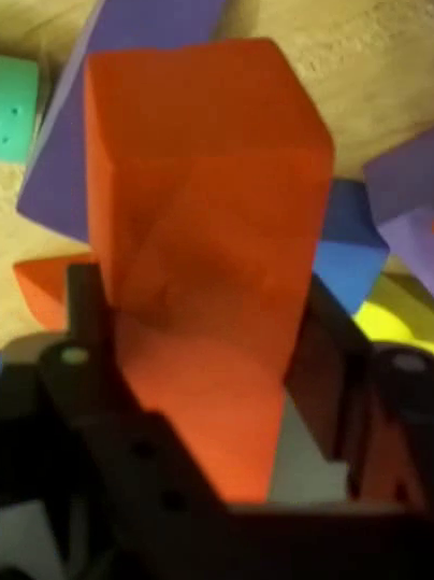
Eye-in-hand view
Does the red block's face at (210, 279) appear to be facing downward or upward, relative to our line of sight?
Down.
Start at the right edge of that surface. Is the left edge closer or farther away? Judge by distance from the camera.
Closer.
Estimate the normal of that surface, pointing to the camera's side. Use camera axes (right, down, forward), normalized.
(0.18, 0.67, -0.72)
